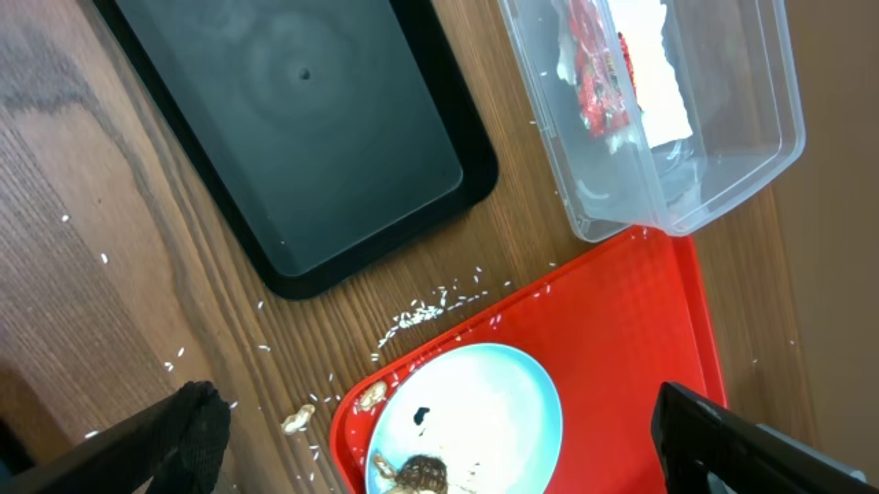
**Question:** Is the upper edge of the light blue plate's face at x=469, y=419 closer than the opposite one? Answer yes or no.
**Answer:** yes

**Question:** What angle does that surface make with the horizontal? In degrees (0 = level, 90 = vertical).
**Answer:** 1°

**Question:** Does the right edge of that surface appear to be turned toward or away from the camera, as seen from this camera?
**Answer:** away

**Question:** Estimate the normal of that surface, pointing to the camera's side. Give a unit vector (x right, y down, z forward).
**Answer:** [0.39, 0.07, -0.92]

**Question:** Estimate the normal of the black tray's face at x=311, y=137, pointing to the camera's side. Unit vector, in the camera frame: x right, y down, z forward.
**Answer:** [0.40, 0.09, -0.91]

